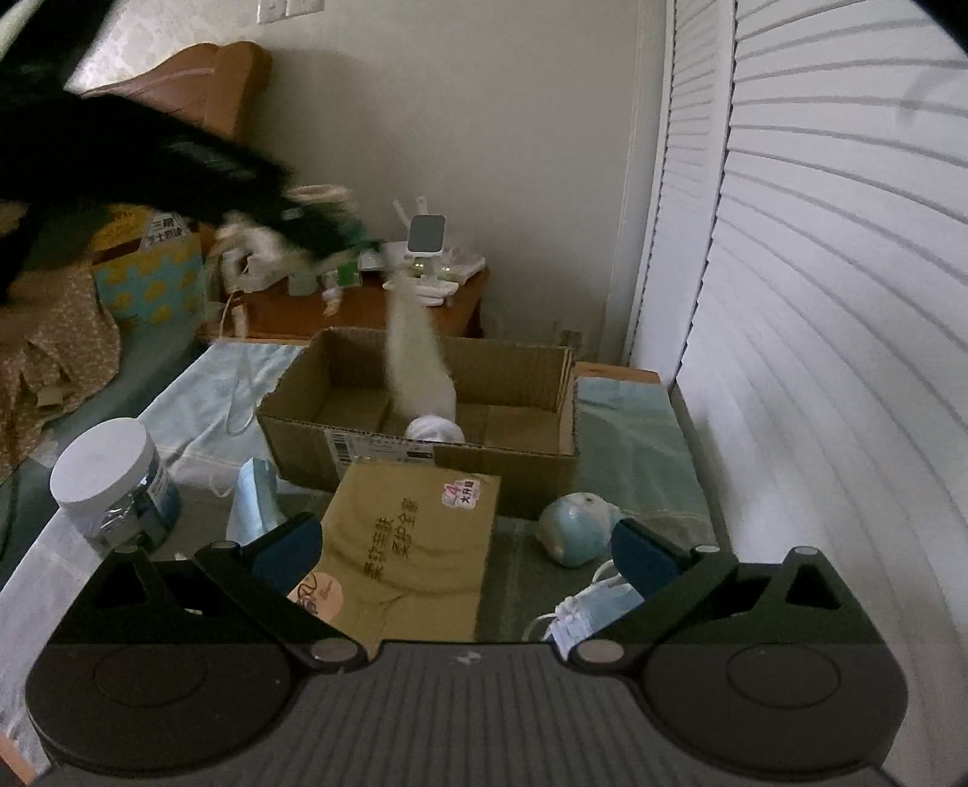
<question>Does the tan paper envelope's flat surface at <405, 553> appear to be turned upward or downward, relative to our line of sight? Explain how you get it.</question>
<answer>Normal (right, down, forward): (0.06, -0.83, -0.56)
Result: Upward</answer>
